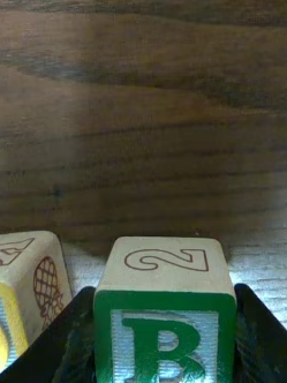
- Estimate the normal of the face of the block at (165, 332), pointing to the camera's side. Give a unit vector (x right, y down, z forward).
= (-0.09, 0.10, -0.99)
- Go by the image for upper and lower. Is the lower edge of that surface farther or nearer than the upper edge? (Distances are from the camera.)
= Farther.
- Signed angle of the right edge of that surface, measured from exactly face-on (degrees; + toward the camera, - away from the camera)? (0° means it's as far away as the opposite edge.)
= 2
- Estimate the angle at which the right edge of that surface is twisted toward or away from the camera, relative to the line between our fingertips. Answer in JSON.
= {"direction": "toward", "degrees": 3}
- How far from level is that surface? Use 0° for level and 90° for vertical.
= 9 degrees.
